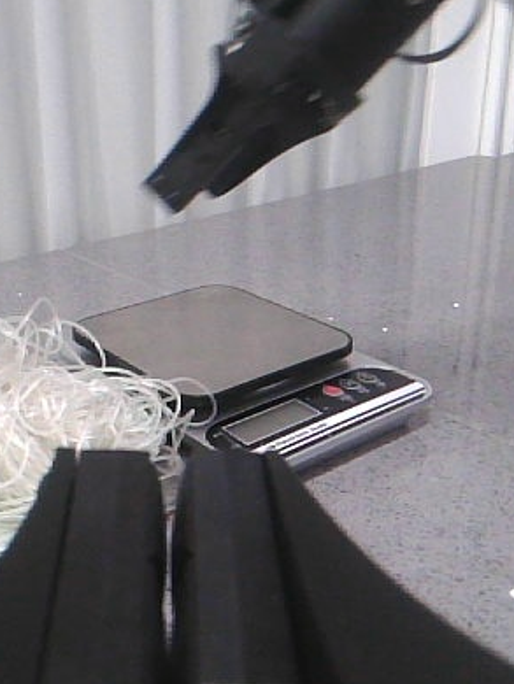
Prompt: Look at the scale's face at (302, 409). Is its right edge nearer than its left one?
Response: No.

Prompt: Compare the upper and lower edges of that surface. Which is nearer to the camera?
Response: The lower edge.

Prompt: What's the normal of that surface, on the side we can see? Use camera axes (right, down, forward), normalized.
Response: [0.10, -0.88, -0.46]

